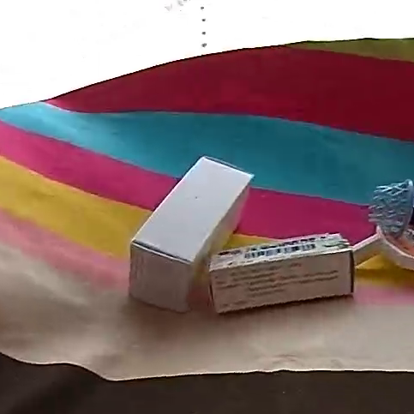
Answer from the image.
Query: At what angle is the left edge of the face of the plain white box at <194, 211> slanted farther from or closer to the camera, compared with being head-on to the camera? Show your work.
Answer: Normal (right, down, forward): [0.08, -0.73, -0.67]
Result: 5° closer to the camera
